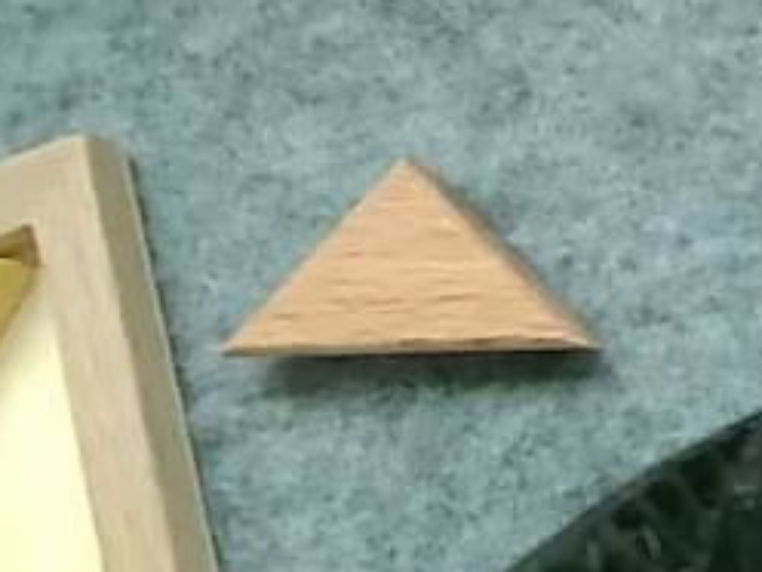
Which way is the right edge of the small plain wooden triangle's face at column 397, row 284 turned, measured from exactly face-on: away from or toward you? toward
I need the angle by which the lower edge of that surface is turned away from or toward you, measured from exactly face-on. toward by 6 deg
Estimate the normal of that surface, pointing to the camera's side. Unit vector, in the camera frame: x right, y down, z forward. (-0.44, -0.10, -0.89)
